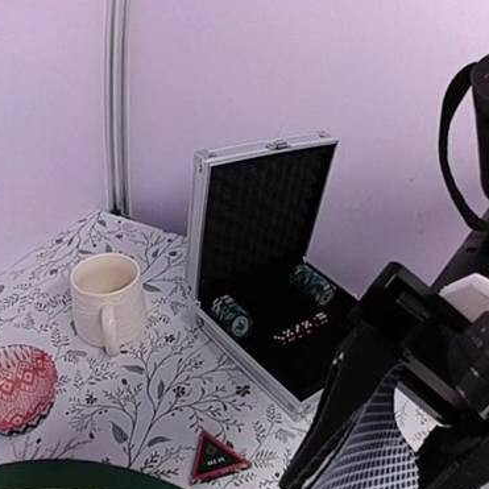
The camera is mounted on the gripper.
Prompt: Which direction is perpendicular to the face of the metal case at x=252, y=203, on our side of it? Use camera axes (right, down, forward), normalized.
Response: x=0.61, y=0.55, z=-0.58

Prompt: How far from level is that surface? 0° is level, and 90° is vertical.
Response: 83°

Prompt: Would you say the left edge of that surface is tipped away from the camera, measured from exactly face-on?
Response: no

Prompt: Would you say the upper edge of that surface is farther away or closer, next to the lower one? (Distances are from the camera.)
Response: closer

